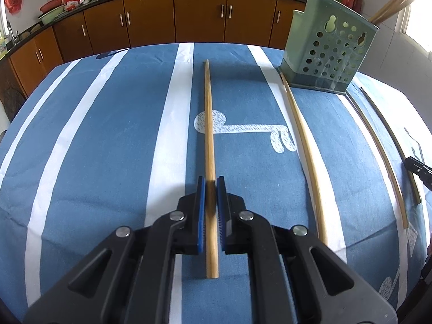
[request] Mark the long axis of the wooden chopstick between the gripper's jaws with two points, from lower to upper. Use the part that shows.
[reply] (213, 278) and (207, 59)
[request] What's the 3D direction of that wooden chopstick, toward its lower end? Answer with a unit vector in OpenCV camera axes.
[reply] x=0.04, y=0.85, z=-0.53
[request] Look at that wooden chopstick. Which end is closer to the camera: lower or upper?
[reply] Lower.
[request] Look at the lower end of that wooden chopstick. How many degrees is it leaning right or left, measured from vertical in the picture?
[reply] Right by 1 degree.
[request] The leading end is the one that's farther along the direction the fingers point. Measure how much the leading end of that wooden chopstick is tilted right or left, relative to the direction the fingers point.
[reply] Left by 1 degree.
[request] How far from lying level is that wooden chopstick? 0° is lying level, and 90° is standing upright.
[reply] 1 degree.
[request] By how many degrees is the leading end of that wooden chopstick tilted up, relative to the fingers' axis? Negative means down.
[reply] 35
